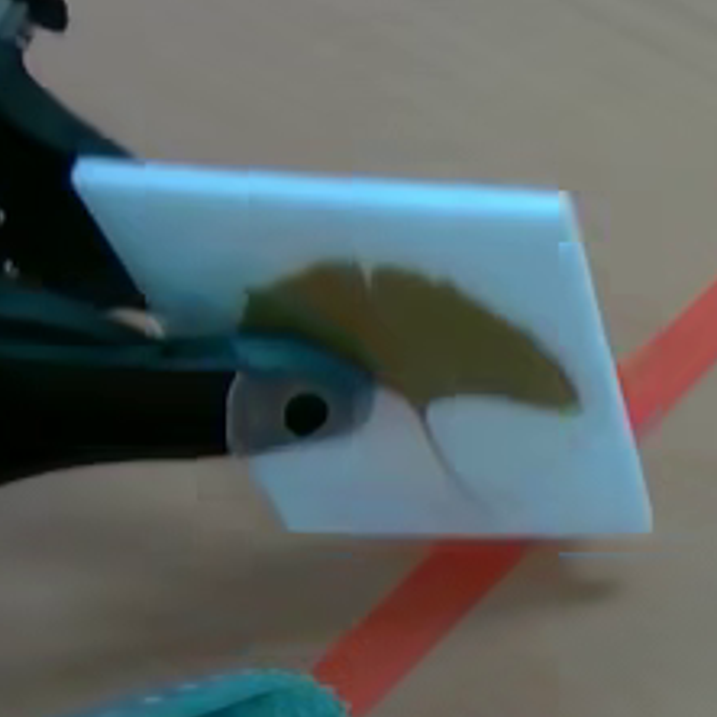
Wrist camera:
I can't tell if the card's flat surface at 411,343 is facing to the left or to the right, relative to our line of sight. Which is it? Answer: Left.
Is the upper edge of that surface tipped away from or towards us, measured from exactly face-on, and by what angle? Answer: Towards by 42°.
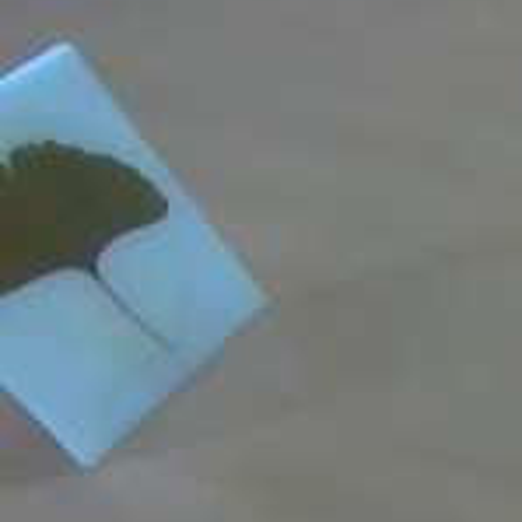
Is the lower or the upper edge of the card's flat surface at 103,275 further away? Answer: Lower.
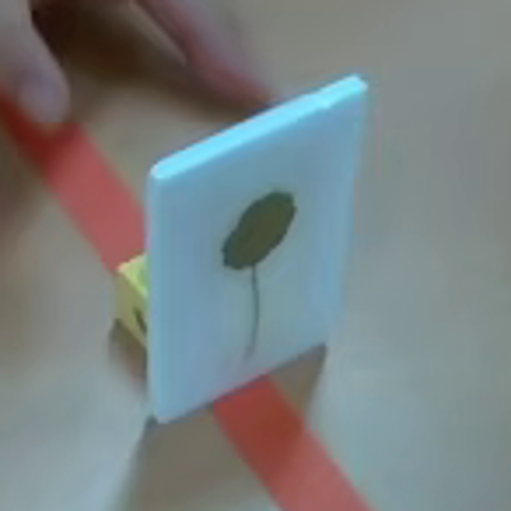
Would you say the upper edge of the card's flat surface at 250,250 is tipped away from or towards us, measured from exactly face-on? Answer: Towards.
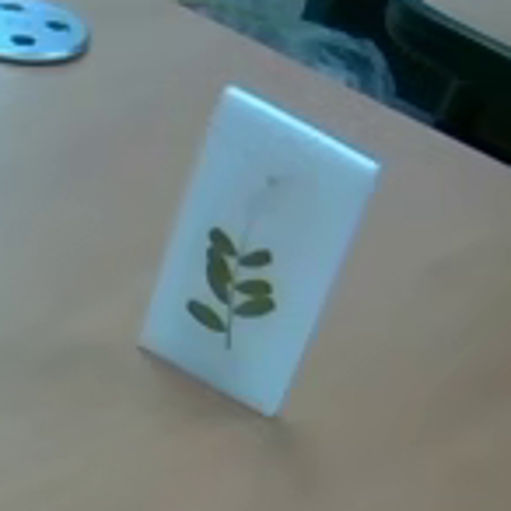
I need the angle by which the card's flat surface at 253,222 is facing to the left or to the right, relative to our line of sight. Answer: Left by 26°.
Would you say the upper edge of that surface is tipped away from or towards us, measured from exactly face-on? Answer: Towards.
